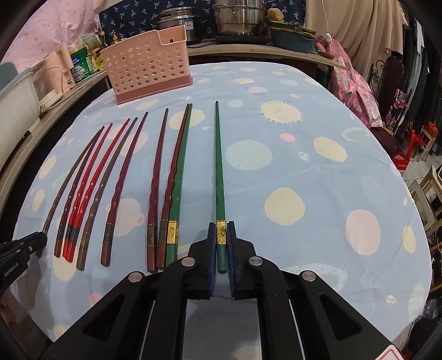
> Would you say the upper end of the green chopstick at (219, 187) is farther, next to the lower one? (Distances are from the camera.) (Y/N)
Y
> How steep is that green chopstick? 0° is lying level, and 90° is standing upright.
2 degrees
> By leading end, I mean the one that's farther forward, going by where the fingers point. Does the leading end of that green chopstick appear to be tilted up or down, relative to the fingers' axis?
Up
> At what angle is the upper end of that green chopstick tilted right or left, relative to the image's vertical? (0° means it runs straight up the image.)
2 degrees left
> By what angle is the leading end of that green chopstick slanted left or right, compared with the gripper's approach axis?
3 degrees left
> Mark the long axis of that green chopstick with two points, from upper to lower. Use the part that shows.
(216, 101) and (222, 273)
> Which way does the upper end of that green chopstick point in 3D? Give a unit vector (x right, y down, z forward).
(-0.03, -0.76, 0.65)
